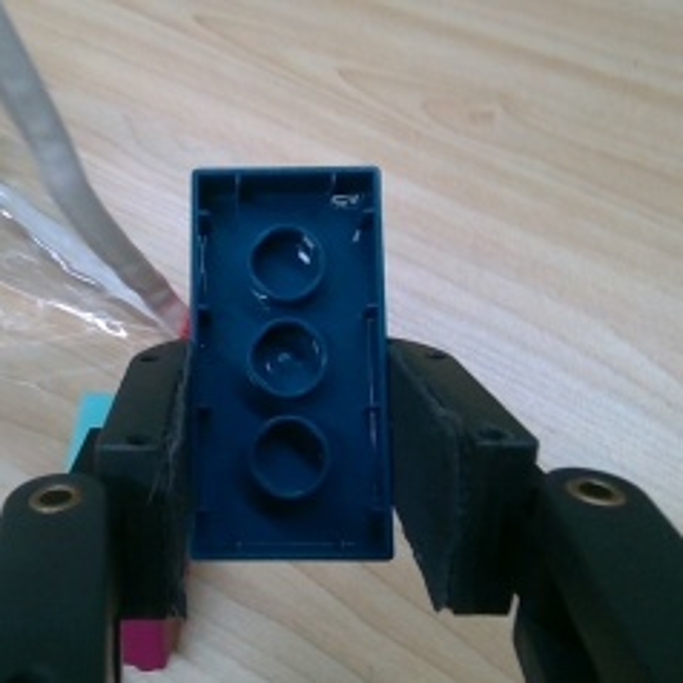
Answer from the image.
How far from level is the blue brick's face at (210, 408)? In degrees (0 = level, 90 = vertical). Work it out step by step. Normal (right, down, forward): (0.14, -0.20, -0.97)
Up: (0.02, -0.38, -0.93)
Result: 13°
